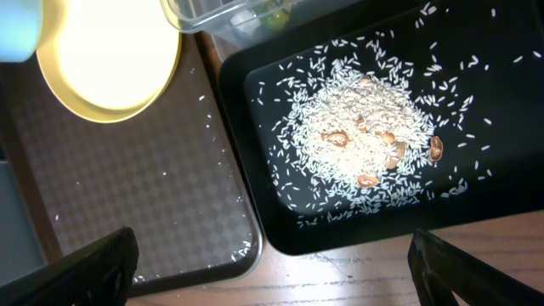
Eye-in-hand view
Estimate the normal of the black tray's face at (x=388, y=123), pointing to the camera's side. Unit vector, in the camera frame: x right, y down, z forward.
(-0.24, 0.12, -0.96)
